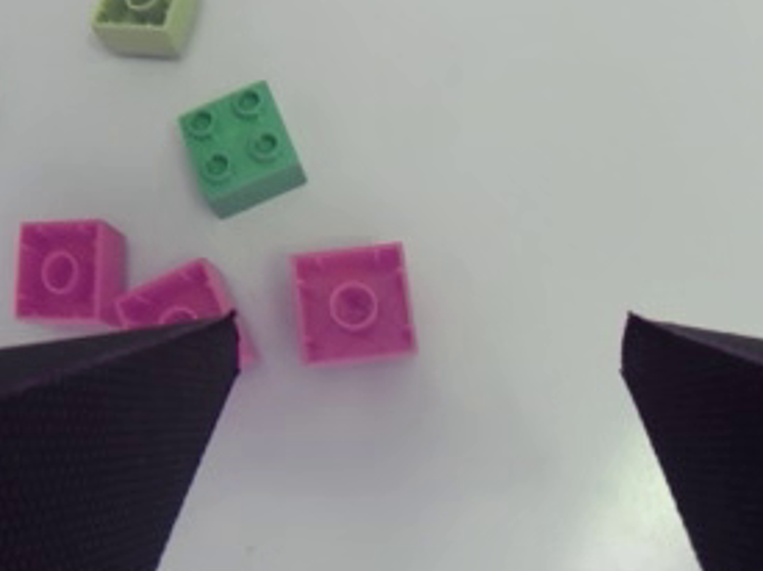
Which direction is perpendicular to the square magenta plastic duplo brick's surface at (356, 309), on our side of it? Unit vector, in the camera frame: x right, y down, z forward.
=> (-0.08, -0.20, -0.98)
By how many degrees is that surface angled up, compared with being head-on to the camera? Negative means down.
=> 10
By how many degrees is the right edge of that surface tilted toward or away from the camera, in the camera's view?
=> 7 degrees toward the camera
